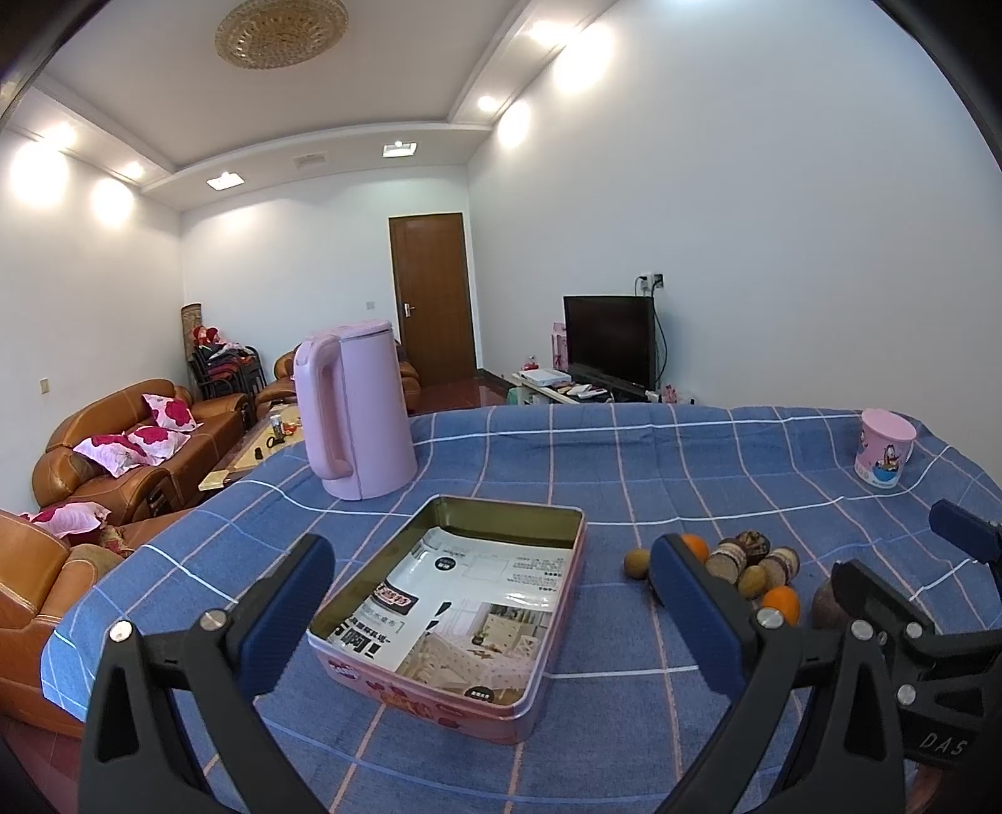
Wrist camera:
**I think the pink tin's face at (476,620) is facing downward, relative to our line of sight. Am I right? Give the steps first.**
Normal (right, down, forward): [-0.05, -0.96, -0.29]
Result: no

